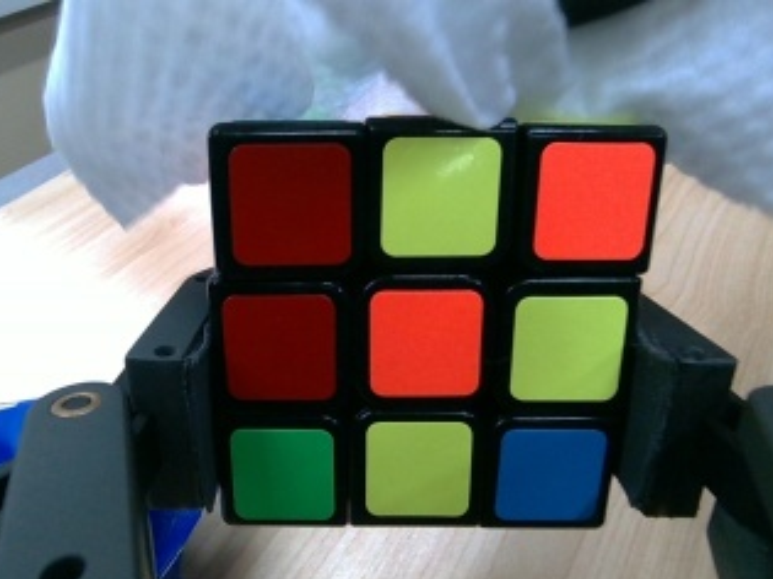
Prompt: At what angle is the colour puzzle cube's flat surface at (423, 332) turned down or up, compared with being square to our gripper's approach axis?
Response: up by 5°

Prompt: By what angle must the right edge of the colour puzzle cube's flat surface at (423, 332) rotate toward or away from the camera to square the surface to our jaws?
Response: turn it away from the camera by 2°

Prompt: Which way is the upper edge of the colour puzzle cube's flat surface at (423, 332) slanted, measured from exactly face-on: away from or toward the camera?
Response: toward the camera

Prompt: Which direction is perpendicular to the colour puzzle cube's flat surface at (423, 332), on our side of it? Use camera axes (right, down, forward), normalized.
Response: [0.05, 0.21, -0.98]

